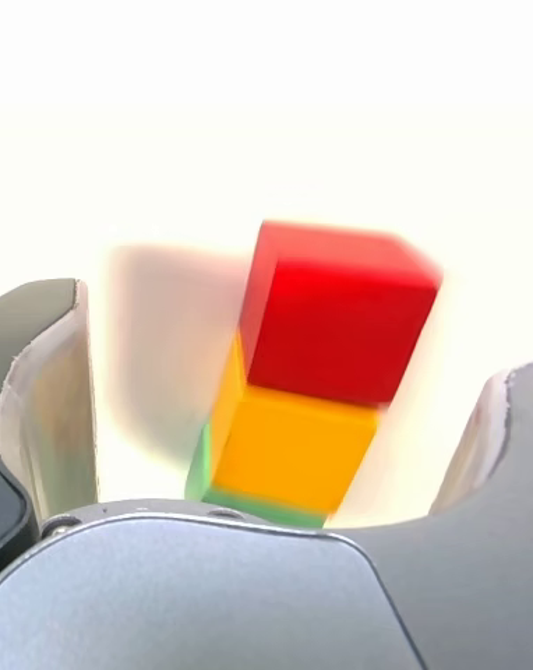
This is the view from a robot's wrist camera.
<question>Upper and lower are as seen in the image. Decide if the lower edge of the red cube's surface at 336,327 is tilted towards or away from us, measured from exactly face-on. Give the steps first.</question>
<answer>Normal (right, down, forward): [0.10, 0.44, -0.89]
Result: Away from us.</answer>
